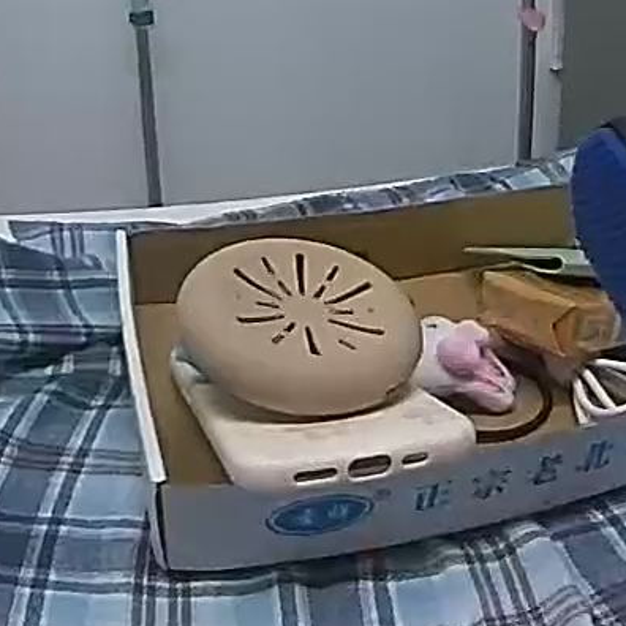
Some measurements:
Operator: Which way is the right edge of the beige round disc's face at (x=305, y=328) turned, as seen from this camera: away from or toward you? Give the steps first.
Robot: Normal (right, down, forward): (0.19, -0.76, -0.63)
Result: Away.
